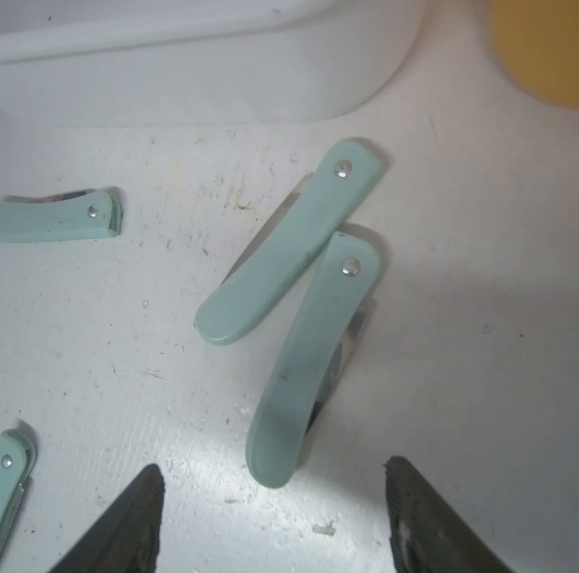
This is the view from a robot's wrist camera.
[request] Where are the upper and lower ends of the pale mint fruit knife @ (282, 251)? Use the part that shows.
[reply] (372, 151) and (204, 339)
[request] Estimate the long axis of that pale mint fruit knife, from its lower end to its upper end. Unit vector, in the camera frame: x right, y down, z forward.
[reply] [0.70, -0.72, 0.00]
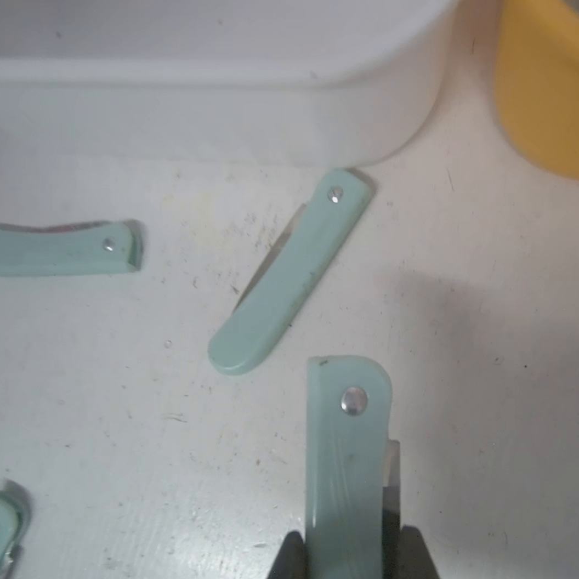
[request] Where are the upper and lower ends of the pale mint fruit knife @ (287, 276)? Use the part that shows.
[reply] (355, 173) and (224, 375)
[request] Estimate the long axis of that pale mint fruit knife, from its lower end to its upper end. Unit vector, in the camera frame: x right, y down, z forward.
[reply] [0.57, -0.81, 0.12]
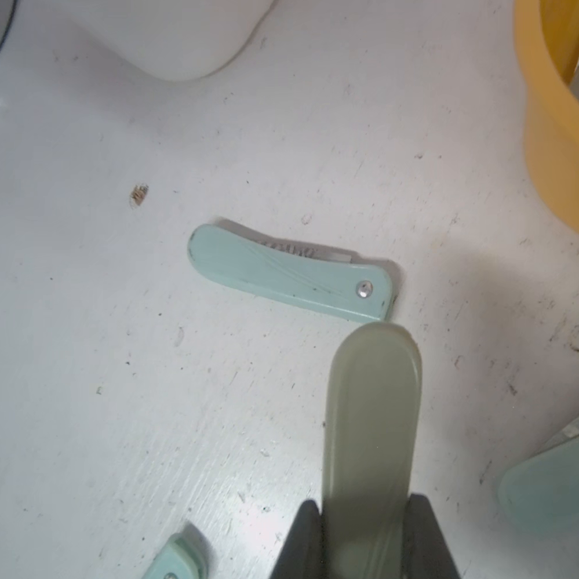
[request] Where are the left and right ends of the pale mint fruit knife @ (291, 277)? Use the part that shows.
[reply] (186, 250) and (391, 303)
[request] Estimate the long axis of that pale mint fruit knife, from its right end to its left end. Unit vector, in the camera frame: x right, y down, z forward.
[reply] [-0.90, -0.23, 0.36]
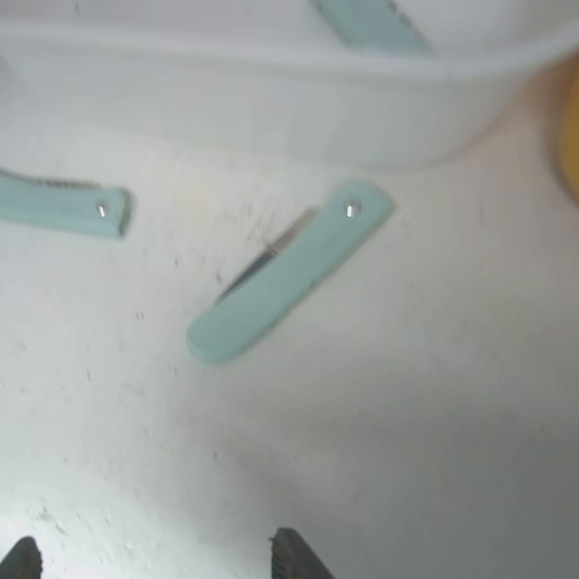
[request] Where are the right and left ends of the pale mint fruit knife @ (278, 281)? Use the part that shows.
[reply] (377, 186) and (196, 358)
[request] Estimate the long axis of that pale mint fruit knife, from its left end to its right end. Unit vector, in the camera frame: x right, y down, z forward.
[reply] [0.68, -0.66, 0.33]
